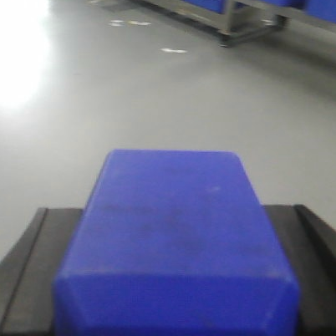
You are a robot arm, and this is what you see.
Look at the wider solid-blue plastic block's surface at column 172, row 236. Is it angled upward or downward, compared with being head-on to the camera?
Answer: Upward.
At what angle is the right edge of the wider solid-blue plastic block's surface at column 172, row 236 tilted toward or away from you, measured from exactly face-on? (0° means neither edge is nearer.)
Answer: 2° away from me.
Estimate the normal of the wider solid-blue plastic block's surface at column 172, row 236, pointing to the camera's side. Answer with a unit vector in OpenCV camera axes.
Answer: (0.02, -0.88, -0.47)
